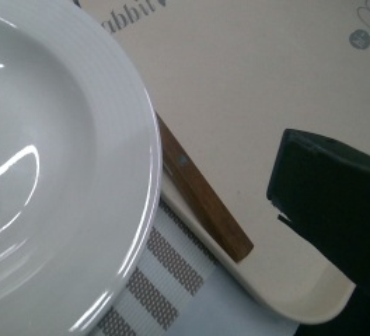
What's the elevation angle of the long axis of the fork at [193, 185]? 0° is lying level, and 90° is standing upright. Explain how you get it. Ends: lower [242, 260]; upper [150, 119]
Axis, upper to lower (right, down, forward): x=0.53, y=0.84, z=-0.08
Up: x=0.46, y=-0.34, z=-0.82
Result: 2 degrees
